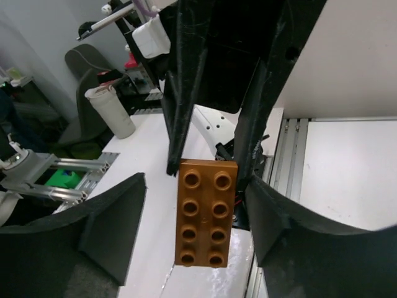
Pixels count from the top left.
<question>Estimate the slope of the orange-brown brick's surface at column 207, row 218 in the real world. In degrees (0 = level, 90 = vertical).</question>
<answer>64°</answer>
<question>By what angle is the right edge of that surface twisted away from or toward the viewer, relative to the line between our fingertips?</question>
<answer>away from the viewer by 2°</answer>
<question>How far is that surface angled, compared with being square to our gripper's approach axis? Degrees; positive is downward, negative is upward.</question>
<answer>-37</answer>
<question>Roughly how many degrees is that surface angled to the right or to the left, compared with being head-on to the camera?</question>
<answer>to the right by 3°</answer>
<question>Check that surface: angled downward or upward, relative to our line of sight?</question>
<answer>downward</answer>
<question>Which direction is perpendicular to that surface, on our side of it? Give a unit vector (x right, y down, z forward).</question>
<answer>x=0.01, y=0.23, z=-0.97</answer>
